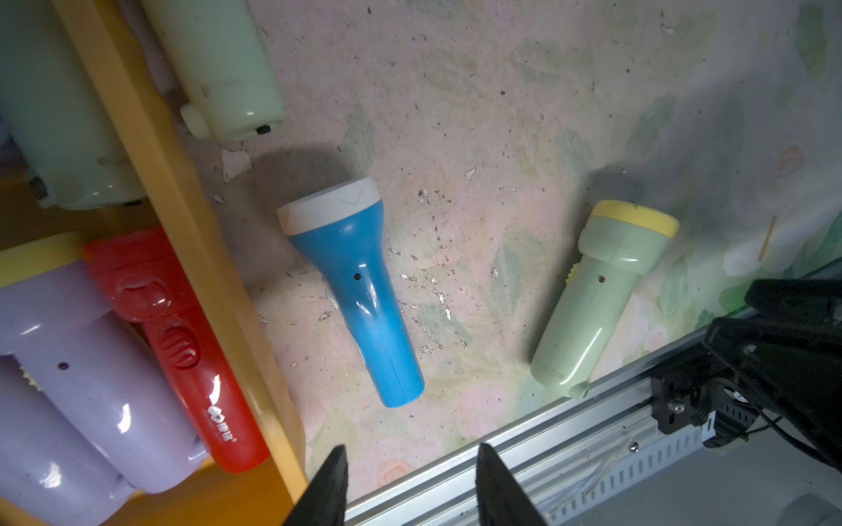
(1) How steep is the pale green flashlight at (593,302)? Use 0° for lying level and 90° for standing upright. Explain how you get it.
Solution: Ends: upper (641,205); lower (550,389)
Axis, lower to upper (right, down, forward): [0.27, -0.92, -0.26]
Up: [0.26, 0.22, -0.94]
Result: 7°
